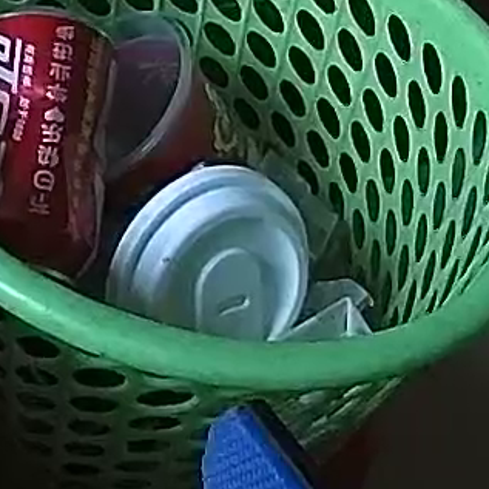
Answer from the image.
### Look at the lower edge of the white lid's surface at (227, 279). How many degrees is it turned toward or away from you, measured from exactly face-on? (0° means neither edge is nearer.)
away from me by 4 degrees

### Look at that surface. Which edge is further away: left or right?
the right edge

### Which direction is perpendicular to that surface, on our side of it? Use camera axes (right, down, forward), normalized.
x=0.57, y=0.02, z=-0.82

